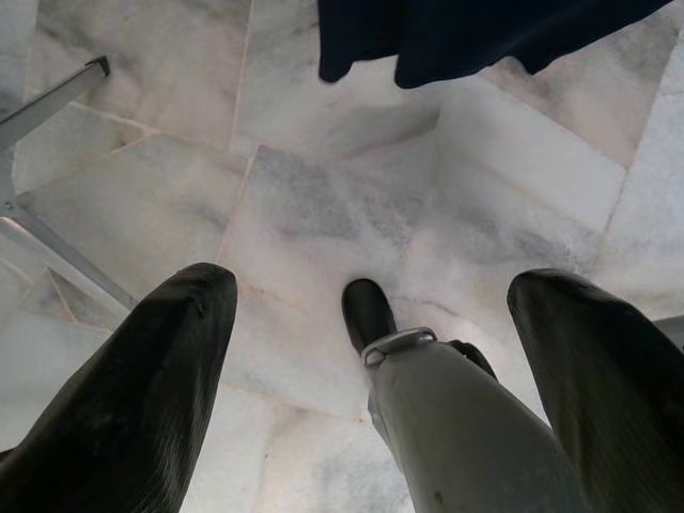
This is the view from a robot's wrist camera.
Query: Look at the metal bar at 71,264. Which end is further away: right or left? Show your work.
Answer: Ends: left 2,212; right 131,310
Axis, right to left (right, down, forward): [-0.20, -0.55, -0.81]
Result: the right end
